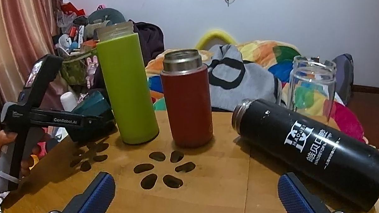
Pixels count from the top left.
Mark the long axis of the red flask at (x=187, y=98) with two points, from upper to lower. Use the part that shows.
(x=181, y=49) and (x=194, y=148)
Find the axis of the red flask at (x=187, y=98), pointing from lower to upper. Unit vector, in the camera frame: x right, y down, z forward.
x=-0.11, y=-0.91, z=-0.39
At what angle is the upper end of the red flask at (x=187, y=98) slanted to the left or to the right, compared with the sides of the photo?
7 degrees left
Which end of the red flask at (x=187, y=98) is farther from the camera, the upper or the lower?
lower
